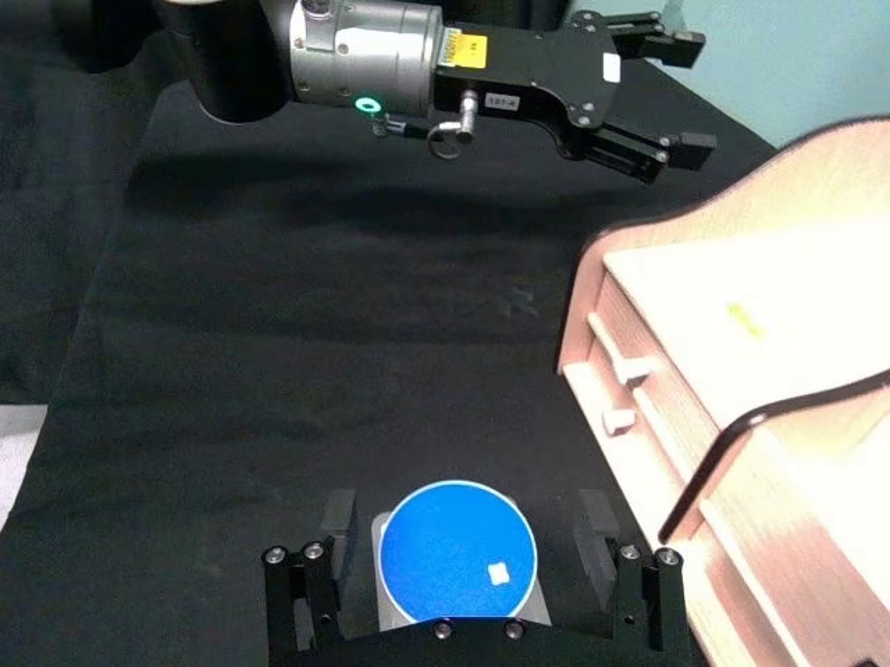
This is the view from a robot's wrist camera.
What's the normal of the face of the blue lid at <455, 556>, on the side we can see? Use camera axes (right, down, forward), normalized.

x=-0.01, y=-0.71, z=-0.71

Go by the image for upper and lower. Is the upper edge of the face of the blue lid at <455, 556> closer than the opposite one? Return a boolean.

false

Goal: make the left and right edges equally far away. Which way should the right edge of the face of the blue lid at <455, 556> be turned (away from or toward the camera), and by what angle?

turn it 1 deg toward the camera

